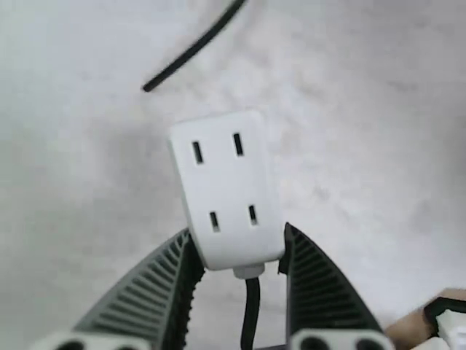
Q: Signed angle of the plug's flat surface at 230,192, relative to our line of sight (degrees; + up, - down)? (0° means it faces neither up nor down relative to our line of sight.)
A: -19
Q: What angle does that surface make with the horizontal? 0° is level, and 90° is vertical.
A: 11°
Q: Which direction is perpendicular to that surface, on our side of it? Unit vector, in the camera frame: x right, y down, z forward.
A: [0.04, 0.28, -0.96]
